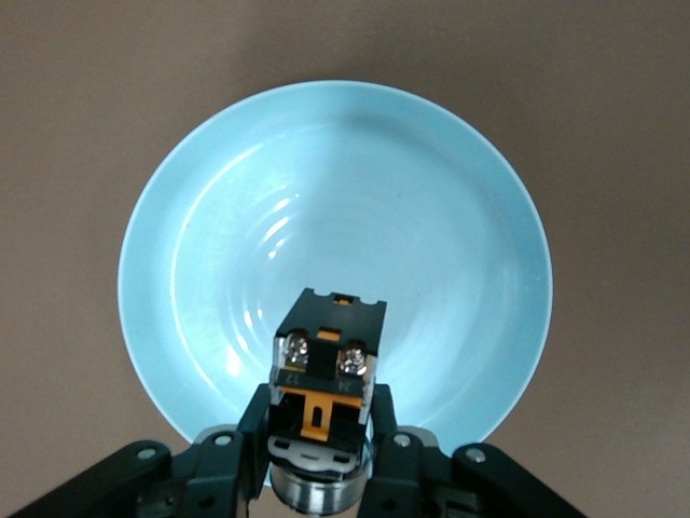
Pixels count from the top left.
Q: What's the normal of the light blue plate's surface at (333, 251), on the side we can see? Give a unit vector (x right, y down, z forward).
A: x=0.01, y=0.22, z=-0.97
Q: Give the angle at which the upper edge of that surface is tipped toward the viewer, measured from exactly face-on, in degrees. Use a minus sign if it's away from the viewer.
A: 12
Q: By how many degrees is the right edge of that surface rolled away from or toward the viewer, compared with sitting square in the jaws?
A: Away by 1°
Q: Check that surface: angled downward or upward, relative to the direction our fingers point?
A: Down
